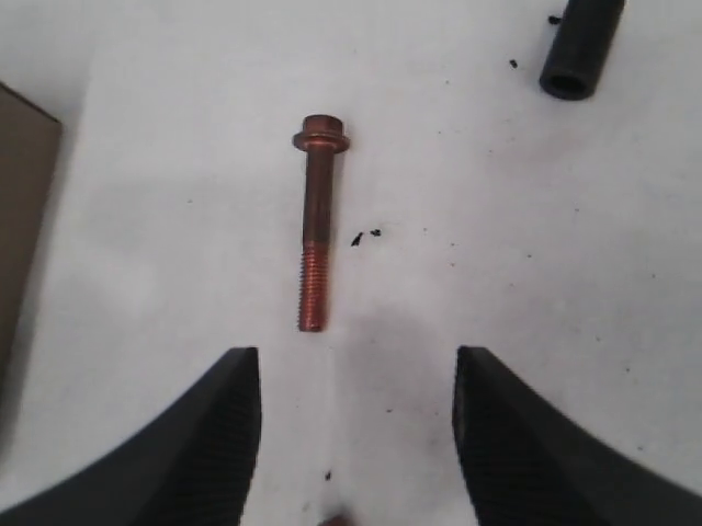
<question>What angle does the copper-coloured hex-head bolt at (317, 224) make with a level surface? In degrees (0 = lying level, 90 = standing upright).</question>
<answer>4°</answer>
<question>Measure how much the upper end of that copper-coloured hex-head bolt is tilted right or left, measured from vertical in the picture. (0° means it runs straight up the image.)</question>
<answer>3° right</answer>
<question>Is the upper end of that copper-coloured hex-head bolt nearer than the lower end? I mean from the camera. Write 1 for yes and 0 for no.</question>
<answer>0</answer>
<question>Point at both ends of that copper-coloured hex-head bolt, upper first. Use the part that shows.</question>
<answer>(323, 115) and (311, 331)</answer>
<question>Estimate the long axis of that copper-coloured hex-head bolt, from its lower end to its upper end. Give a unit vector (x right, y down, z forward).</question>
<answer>(0.04, -0.99, 0.12)</answer>
